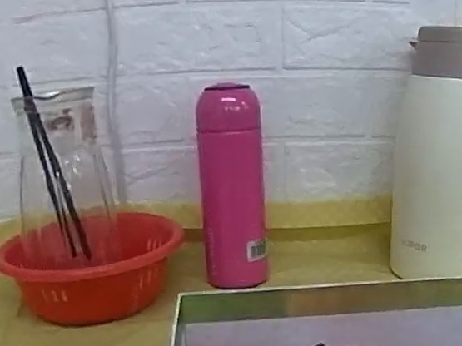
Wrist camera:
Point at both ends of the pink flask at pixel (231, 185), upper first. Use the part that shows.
(229, 82) and (235, 288)

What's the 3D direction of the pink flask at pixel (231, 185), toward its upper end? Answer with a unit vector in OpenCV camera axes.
(-0.03, -0.99, -0.17)

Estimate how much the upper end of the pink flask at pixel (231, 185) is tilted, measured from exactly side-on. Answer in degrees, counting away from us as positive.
-11

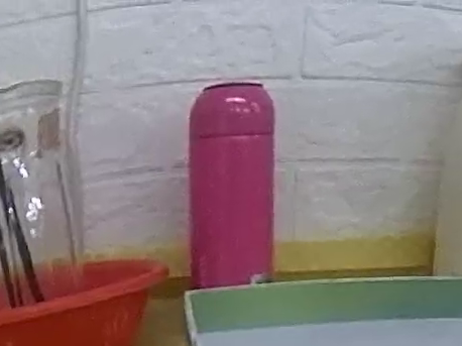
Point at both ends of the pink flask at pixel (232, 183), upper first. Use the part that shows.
(231, 82) and (236, 284)

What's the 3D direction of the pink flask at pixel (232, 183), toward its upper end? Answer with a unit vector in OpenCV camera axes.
(-0.07, -1.00, -0.02)

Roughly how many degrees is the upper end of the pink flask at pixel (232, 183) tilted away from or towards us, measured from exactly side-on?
towards us by 2°

